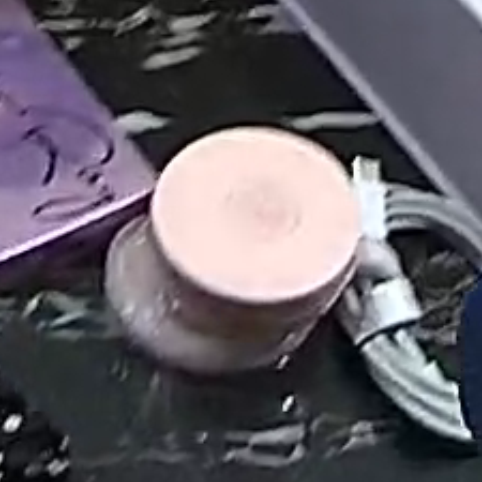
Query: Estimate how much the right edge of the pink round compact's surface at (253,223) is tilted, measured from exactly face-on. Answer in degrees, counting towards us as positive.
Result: -9
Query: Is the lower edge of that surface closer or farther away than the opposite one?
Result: Closer
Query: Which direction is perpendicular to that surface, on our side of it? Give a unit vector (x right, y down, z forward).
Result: x=0.12, y=-0.56, z=-0.82
